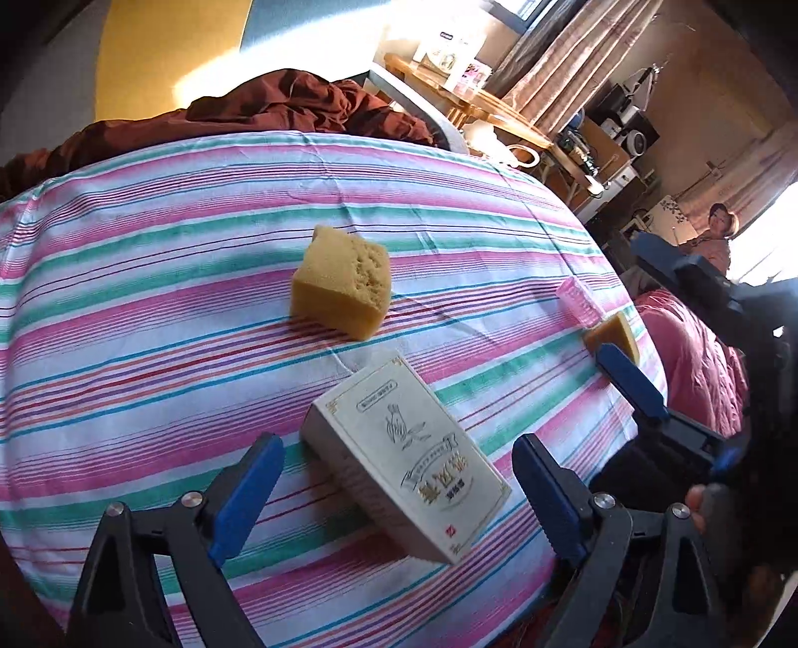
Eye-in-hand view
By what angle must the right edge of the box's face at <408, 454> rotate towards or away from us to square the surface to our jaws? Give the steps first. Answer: Normal (right, down, forward): x=0.37, y=-0.53, z=-0.76
Line between the fingertips: x=1.00, y=0.01, z=0.02
Result: Turn it towards us by 21 deg.
